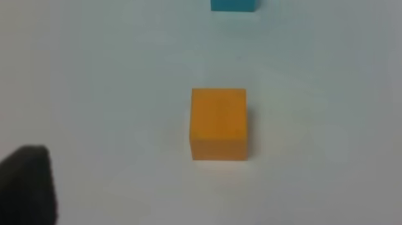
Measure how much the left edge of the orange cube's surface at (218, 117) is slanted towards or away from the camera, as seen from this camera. 0 degrees
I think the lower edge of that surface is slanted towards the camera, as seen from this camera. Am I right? yep
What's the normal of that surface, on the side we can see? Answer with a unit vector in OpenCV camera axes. x=-0.03, y=-0.42, z=-0.91
